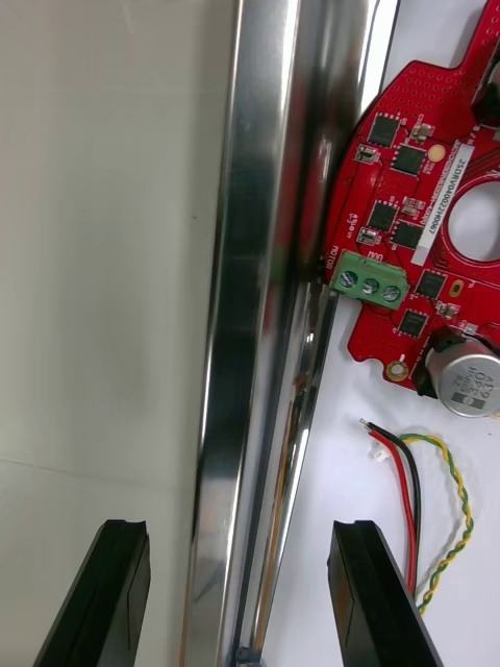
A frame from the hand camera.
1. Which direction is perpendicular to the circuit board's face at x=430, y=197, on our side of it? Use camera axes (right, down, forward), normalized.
[-0.17, 0.29, -0.94]
